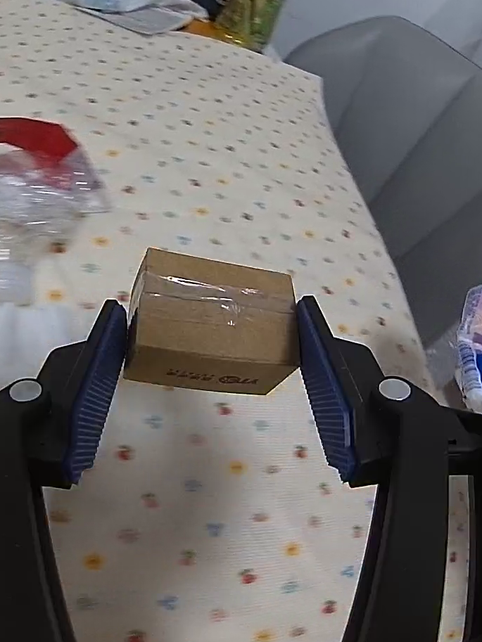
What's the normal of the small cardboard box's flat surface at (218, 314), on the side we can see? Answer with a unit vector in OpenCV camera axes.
(0.31, -0.36, -0.88)
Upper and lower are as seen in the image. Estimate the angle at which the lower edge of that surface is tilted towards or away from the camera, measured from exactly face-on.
23° towards
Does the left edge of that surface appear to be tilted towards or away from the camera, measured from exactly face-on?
towards
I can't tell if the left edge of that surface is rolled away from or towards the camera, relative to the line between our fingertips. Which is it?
towards
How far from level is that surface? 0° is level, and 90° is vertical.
13°
